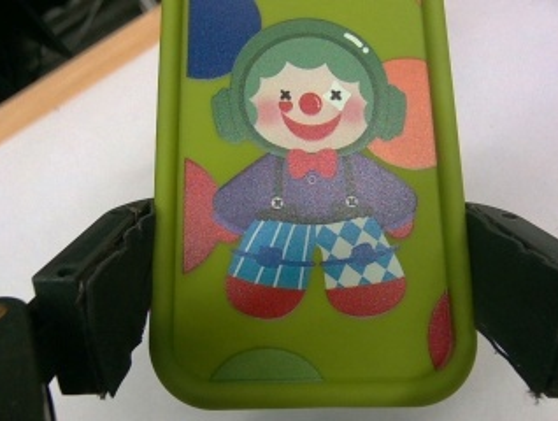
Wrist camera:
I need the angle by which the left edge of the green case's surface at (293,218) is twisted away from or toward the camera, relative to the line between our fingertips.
1 deg toward the camera.
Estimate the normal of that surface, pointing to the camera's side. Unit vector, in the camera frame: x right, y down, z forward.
[0.03, -0.16, -0.99]
